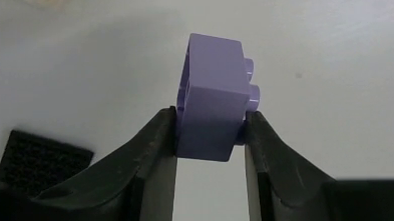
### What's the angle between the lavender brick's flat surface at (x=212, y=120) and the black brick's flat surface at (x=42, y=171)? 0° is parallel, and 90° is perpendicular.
14 deg

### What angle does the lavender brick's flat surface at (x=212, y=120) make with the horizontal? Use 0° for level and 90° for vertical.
13 deg

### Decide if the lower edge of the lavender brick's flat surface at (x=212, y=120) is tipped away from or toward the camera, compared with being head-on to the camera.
away

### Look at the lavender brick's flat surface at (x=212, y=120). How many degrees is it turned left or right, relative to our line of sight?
3 deg right

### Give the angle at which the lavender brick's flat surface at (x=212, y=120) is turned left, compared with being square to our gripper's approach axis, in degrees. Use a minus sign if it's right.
-4

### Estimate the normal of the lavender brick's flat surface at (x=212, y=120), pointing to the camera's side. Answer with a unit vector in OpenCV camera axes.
[0.01, 0.67, -0.75]

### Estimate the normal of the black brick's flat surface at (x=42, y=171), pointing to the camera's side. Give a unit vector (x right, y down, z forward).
[0.09, 0.47, -0.88]

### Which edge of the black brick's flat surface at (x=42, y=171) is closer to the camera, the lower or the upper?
upper

